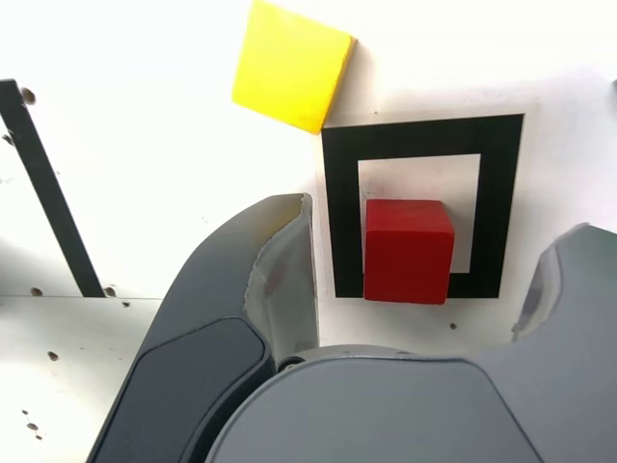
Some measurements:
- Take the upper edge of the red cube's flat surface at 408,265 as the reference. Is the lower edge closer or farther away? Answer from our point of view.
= farther away
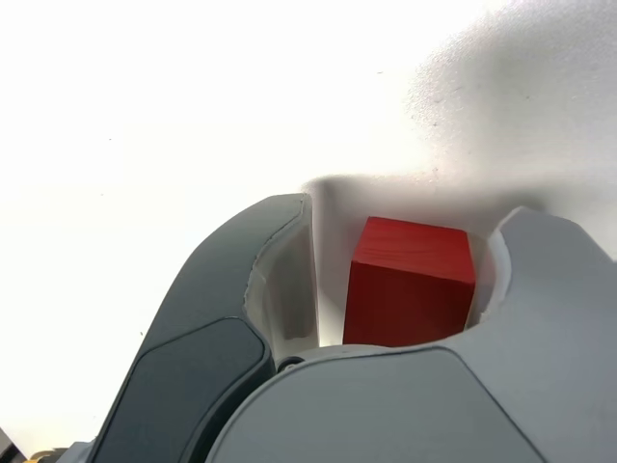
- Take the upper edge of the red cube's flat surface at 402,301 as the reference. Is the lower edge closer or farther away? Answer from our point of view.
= farther away
